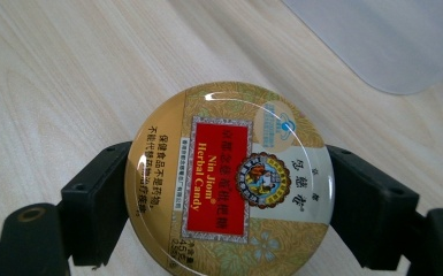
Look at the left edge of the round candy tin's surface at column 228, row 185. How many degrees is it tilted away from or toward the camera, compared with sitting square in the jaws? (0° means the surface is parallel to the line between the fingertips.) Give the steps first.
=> Normal (right, down, forward): (0.07, -0.26, -0.96)
Line between the fingertips: (1.00, 0.01, 0.10)
Result: Away from the camera by 2 deg
